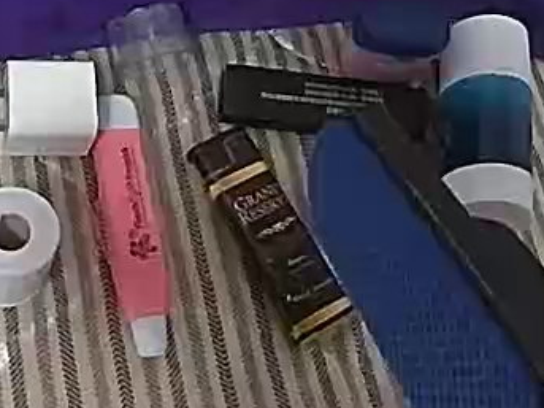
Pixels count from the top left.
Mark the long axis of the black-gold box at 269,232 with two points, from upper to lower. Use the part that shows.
213,134 and 324,330

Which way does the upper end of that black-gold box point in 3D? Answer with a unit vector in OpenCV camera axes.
x=-0.50, y=-0.84, z=0.18

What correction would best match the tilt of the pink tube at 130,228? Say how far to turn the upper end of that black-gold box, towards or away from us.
turn it away from us by 4°

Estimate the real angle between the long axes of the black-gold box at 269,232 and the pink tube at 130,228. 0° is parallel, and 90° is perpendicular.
17°

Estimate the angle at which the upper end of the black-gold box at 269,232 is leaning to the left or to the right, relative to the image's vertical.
left by 29°

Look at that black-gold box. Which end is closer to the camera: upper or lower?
lower

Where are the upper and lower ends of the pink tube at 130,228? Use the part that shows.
107,95 and 151,360

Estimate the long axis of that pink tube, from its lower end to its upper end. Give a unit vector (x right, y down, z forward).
x=-0.24, y=-0.94, z=0.26

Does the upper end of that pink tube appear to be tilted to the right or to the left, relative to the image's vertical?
left

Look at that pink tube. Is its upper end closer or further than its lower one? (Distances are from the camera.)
further

